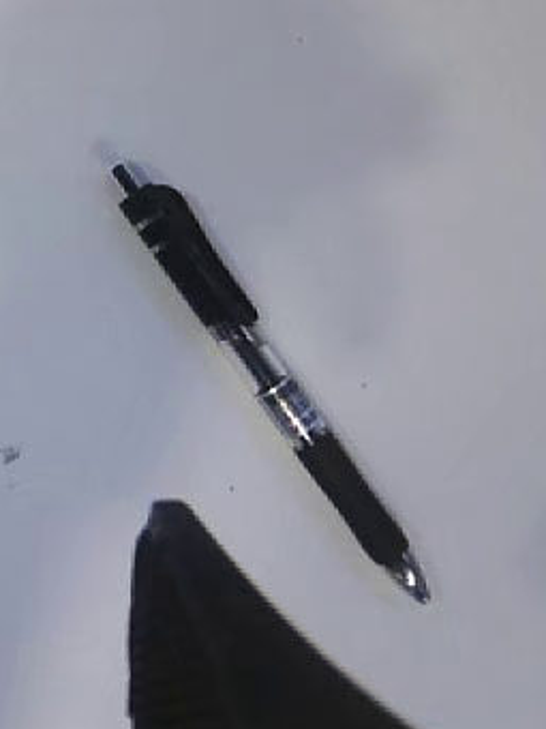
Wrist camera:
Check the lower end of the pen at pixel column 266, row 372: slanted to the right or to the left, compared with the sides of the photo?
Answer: To the right
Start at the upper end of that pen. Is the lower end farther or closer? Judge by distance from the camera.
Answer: Farther
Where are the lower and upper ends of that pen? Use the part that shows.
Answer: column 424, row 602 and column 122, row 162
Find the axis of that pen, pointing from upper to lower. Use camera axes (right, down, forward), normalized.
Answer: x=0.55, y=0.82, z=0.15
